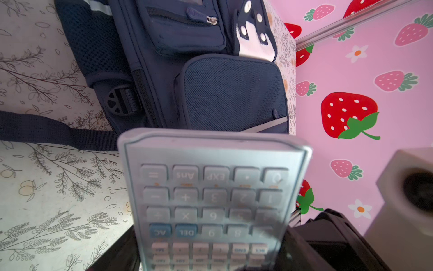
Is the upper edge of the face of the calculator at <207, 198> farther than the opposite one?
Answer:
no
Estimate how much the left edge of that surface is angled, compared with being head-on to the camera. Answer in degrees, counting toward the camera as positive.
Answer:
2
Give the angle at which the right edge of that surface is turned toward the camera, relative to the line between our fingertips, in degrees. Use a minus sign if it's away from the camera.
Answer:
-2
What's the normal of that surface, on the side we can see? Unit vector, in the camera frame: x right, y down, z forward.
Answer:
(0.08, 0.32, -0.94)
